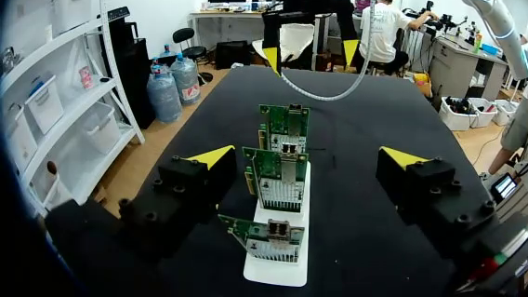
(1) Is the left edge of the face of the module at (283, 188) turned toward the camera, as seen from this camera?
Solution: nope
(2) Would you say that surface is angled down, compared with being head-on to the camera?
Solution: yep
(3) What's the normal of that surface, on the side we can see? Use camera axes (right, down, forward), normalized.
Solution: x=-0.17, y=0.72, z=-0.67
